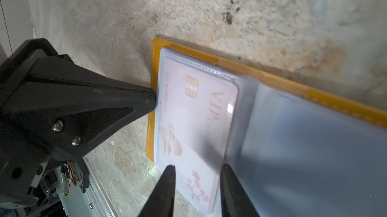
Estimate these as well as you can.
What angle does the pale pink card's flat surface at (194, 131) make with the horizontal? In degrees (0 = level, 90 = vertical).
1°
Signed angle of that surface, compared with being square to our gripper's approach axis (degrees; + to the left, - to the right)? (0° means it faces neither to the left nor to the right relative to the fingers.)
41
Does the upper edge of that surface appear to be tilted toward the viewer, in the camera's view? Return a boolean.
true
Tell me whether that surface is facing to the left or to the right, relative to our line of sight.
left
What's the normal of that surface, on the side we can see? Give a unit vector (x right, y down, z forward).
(-0.64, 0.30, -0.71)
